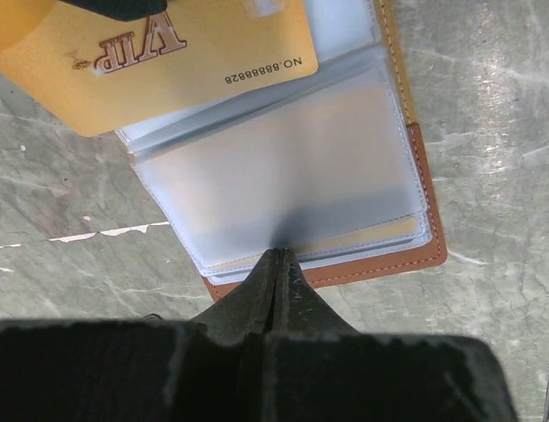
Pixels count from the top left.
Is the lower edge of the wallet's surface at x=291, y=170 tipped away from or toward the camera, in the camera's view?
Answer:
Away.
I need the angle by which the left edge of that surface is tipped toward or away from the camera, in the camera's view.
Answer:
Away by 8°.
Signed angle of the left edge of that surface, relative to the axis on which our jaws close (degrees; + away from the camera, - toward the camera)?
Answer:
6
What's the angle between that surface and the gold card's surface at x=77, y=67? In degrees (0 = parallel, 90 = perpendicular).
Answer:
33°.
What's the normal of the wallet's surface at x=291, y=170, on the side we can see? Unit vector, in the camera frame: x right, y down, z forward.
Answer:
[-0.16, 0.49, -0.86]
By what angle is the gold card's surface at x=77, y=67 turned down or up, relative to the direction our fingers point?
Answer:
Down by 7°.
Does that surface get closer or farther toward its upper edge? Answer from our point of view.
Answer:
Closer.
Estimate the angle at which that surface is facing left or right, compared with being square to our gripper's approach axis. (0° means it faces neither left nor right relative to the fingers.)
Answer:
Right by 11°.
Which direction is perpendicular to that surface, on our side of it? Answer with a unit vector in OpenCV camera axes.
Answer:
[0.15, 0.83, -0.54]
